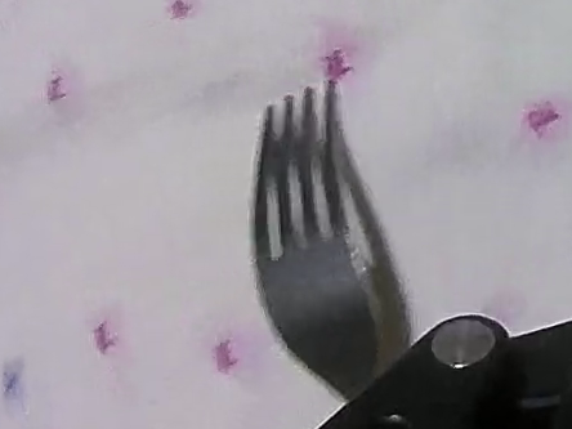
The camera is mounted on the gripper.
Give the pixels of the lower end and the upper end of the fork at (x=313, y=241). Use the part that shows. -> (x=344, y=399) and (x=297, y=82)
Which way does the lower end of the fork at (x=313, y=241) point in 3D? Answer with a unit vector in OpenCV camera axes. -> [0.07, 0.96, -0.28]
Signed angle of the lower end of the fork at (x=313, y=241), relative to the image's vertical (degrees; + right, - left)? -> 9
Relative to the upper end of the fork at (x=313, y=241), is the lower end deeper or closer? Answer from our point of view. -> Closer.
